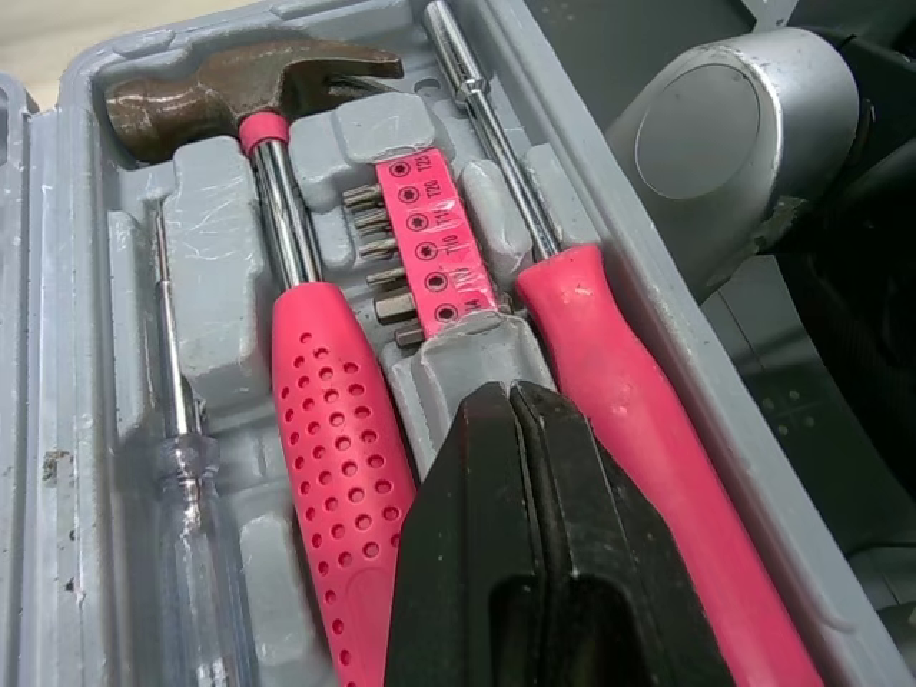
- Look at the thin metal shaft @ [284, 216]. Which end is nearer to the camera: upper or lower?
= Lower.
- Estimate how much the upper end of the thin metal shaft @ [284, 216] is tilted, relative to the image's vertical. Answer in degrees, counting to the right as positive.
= -14
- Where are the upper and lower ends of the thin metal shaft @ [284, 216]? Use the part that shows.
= [265, 140] and [302, 286]
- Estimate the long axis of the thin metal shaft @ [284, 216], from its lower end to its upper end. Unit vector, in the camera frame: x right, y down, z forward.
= x=-0.32, y=-0.88, z=0.36
